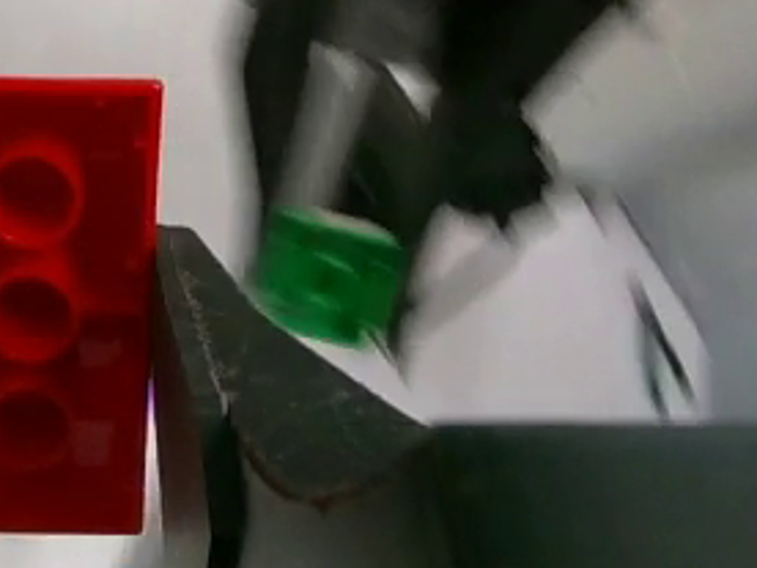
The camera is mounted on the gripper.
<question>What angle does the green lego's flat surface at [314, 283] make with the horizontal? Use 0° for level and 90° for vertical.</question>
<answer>56 degrees</answer>
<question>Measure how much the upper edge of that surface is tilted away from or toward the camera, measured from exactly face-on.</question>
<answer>17 degrees toward the camera</answer>
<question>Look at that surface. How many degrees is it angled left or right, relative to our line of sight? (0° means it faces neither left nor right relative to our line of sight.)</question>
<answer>6 degrees right</answer>
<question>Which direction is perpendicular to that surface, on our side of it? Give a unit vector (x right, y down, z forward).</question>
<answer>(0.15, 0.28, -0.95)</answer>
